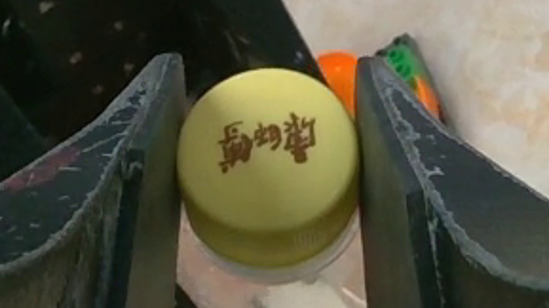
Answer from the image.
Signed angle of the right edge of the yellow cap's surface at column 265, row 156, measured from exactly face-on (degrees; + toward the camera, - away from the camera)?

1

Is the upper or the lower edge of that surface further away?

upper

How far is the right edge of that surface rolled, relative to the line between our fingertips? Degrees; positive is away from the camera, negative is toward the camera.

0

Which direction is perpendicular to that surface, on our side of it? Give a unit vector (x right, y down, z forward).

(-0.01, -0.35, -0.94)

